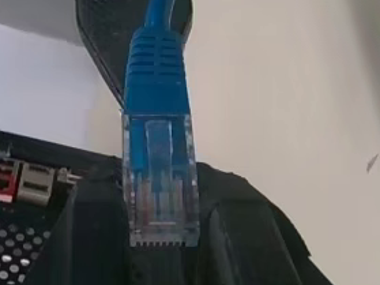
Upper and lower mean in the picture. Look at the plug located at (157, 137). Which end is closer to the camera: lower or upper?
Lower
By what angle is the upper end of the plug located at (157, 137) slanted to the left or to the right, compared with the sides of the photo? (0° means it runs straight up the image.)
Left by 4 degrees
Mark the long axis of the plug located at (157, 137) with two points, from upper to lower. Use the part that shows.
(150, 27) and (165, 247)
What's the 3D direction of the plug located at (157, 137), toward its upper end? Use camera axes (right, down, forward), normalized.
(-0.08, -0.91, 0.42)
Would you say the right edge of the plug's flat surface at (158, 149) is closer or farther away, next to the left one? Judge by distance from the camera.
Farther away
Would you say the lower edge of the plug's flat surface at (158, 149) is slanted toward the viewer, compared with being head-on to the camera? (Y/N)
Y
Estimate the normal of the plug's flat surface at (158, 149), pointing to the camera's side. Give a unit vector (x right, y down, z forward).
(0.19, -0.43, -0.88)
